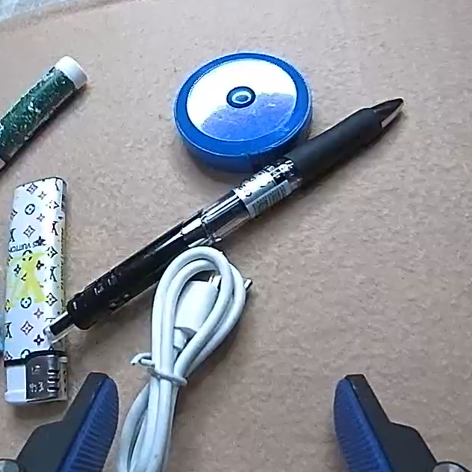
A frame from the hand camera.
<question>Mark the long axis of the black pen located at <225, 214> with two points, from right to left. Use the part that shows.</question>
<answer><404, 102> and <49, 331></answer>
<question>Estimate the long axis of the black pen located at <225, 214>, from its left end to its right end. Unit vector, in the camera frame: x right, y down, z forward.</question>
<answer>(0.82, -0.54, 0.17)</answer>
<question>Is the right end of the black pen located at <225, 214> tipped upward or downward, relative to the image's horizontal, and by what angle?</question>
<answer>33 degrees up</answer>
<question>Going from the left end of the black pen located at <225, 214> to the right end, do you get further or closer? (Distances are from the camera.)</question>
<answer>Further</answer>
